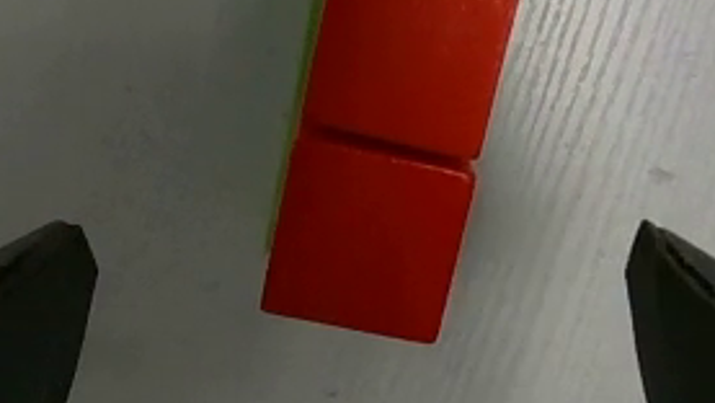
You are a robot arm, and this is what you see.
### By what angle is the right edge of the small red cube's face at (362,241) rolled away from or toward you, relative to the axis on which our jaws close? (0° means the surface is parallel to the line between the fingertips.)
away by 1°

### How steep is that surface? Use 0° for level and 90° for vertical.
5°

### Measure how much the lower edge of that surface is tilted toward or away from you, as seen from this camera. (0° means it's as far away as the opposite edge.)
away by 20°

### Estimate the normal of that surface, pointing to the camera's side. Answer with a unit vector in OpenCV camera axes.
(-0.03, 0.30, -0.95)

